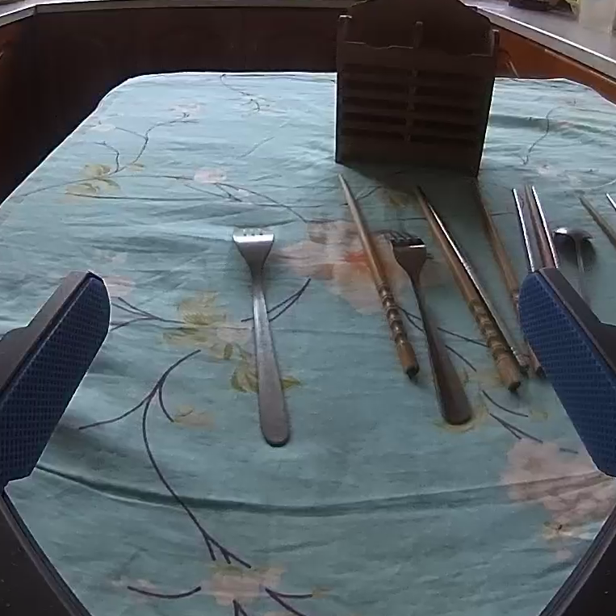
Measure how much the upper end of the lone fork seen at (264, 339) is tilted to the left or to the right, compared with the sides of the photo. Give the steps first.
Ends: upper (252, 230); lower (278, 447)
Result: 7 degrees left.
